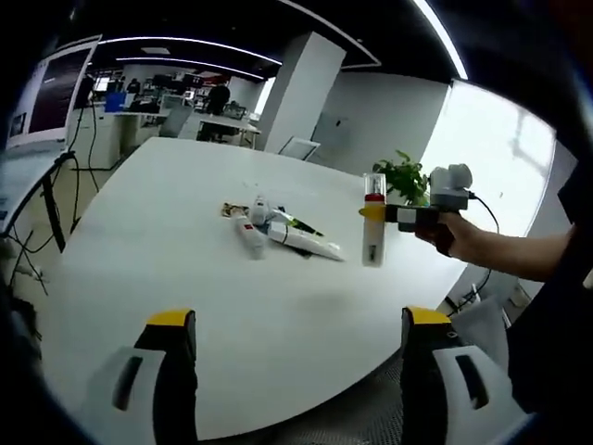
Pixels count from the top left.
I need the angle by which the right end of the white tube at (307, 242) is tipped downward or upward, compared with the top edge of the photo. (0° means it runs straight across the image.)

Downward by 19°.

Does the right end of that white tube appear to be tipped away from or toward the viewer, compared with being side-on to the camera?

Away from the viewer.

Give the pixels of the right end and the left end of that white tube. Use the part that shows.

(345, 255) and (269, 228)

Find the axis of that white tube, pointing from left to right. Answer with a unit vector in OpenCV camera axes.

x=0.89, y=0.34, z=0.29

